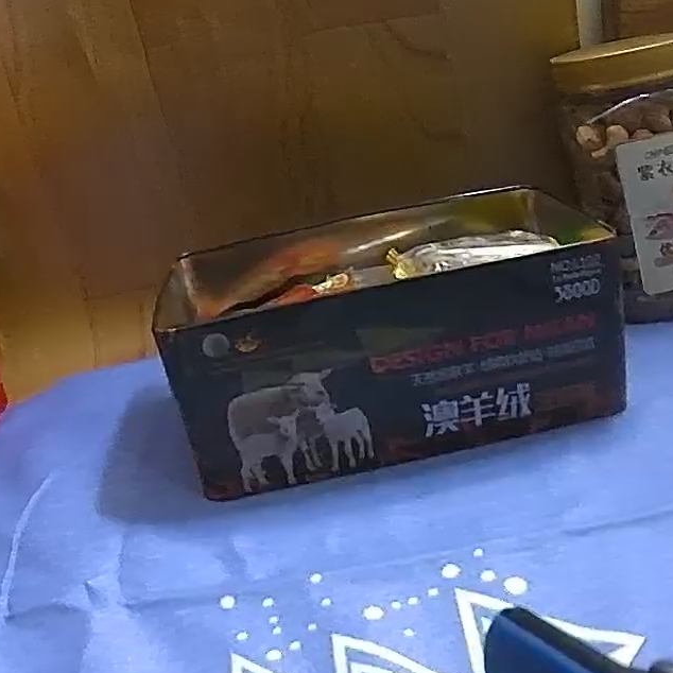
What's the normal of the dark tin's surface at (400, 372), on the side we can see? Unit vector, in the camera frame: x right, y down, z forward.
(0.11, 0.35, -0.93)
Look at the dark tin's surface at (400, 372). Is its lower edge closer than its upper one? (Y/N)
N
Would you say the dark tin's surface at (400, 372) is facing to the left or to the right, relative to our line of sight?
Right.
